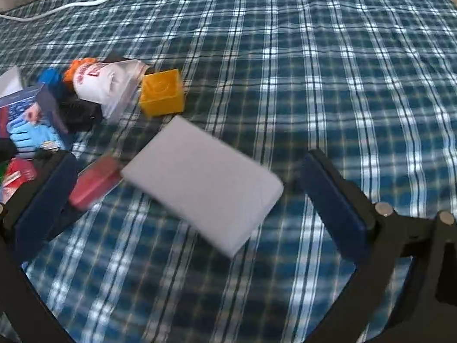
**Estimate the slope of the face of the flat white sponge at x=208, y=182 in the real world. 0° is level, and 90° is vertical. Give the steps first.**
Normal (right, down, forward): x=-0.16, y=-0.35, z=-0.92
Up: x=-0.12, y=-0.41, z=-0.91
Result: 4 degrees

